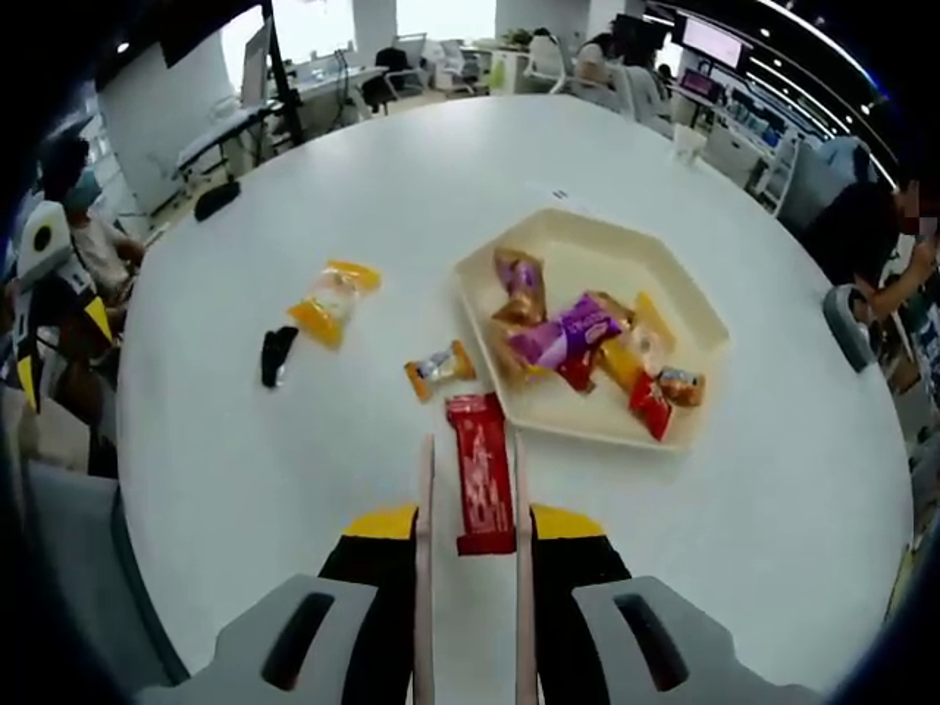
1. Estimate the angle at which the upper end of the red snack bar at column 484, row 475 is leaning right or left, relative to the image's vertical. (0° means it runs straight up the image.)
5° left
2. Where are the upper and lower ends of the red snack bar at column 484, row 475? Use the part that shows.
column 476, row 395 and column 491, row 554
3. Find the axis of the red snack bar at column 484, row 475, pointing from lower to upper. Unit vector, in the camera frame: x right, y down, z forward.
x=-0.08, y=-0.86, z=0.50
